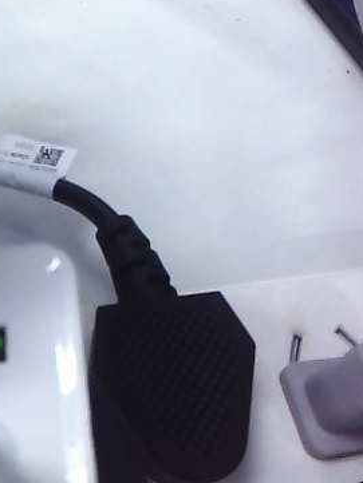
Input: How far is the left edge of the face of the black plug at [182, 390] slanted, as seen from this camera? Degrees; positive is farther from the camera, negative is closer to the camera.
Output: -12
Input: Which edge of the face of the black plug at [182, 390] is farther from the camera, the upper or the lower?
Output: the upper edge
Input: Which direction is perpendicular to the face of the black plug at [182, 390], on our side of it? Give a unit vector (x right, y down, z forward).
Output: (0.19, -0.45, -0.87)
